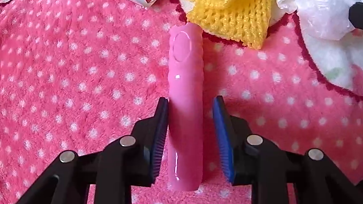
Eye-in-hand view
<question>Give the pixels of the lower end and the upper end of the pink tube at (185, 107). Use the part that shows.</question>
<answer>(186, 190) and (186, 22)</answer>
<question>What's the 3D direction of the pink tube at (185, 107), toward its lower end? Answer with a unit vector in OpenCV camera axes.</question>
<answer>[-0.01, 0.99, -0.17]</answer>
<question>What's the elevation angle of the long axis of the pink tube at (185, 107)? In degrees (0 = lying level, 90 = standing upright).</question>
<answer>4 degrees</answer>
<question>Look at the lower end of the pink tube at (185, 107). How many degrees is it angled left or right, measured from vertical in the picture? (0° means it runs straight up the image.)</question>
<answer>0 degrees</answer>
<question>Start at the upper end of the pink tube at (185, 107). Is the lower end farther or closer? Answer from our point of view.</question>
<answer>closer</answer>
